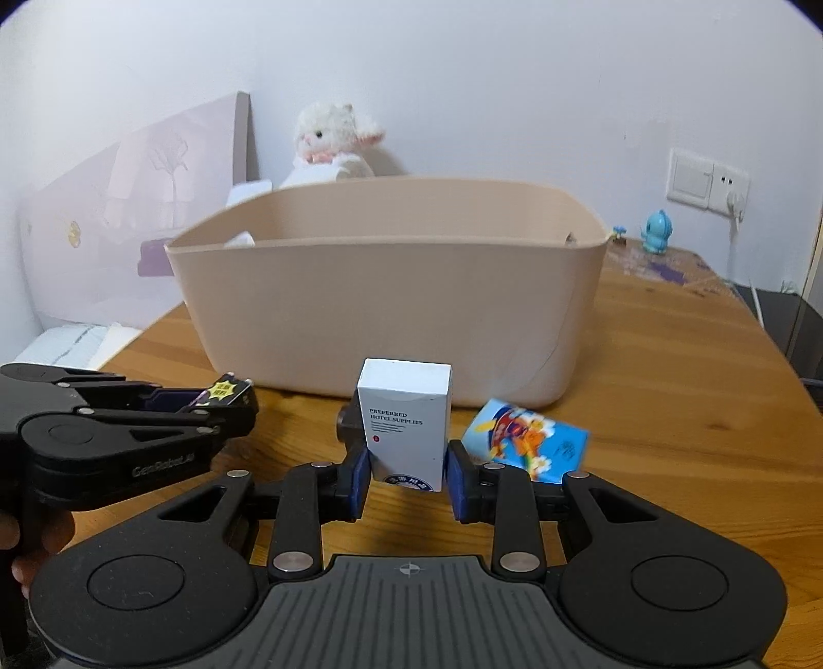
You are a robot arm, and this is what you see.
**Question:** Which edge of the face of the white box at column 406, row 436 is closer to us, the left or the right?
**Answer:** right

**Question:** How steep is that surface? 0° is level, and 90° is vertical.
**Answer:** 90°

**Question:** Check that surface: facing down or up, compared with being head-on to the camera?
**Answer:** down

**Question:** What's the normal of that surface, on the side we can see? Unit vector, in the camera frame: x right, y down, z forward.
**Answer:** (-0.15, 0.51, -0.85)

